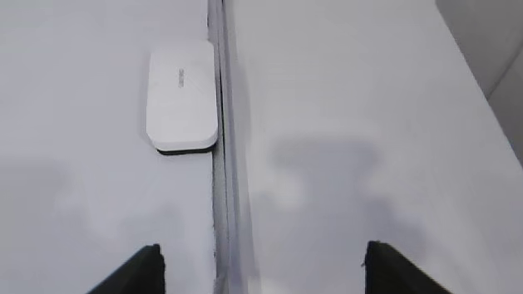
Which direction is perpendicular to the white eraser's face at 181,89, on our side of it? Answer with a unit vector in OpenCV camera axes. (0.00, -0.66, -0.75)
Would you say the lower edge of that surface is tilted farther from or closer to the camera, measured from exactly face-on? Closer.
